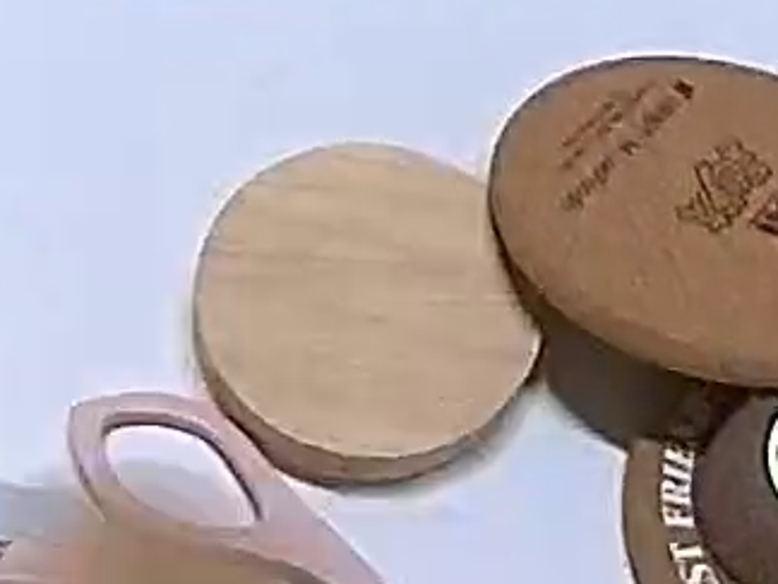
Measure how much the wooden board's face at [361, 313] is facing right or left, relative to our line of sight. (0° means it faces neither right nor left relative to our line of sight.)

Right by 7°.

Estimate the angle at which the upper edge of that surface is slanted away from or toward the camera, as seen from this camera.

Away by 22°.

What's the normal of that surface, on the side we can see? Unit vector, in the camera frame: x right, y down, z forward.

x=0.13, y=-0.38, z=-0.92

